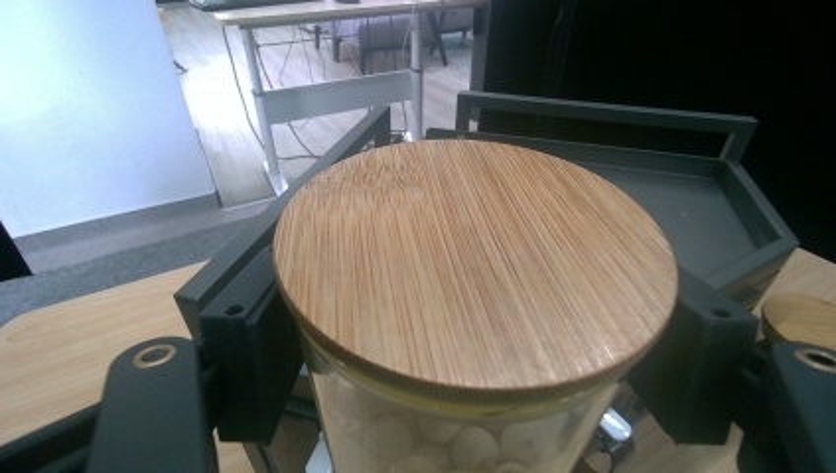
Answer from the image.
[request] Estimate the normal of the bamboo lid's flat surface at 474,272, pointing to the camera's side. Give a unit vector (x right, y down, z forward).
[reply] (0.03, -0.76, -0.65)
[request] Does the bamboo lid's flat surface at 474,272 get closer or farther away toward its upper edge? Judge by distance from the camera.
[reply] Farther away
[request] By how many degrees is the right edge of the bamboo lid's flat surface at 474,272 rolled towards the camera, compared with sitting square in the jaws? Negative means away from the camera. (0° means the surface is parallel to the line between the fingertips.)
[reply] -2
